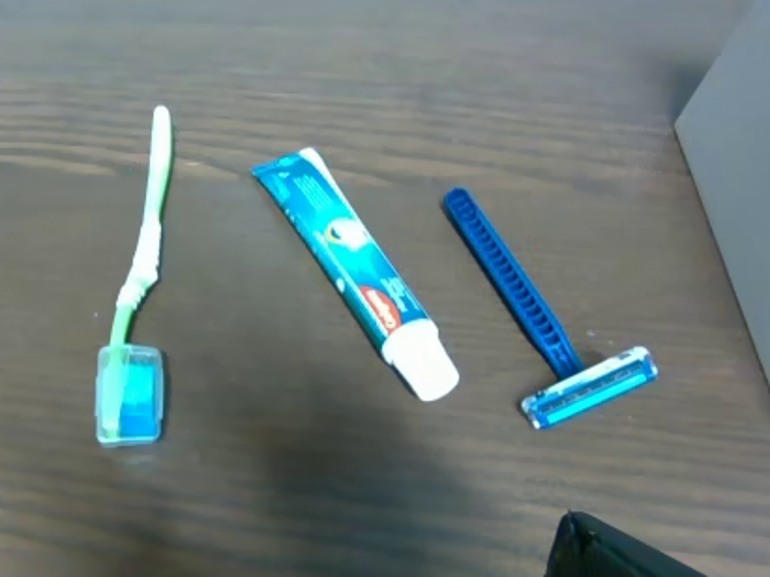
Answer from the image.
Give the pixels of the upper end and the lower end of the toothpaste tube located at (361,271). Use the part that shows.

(280,149) and (443,395)

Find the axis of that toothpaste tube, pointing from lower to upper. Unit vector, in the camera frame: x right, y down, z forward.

(-0.48, -0.72, 0.49)

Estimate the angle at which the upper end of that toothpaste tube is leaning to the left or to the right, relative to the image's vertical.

left by 34 deg

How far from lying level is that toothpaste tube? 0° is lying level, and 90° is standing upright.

0 deg

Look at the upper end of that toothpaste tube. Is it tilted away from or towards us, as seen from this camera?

away

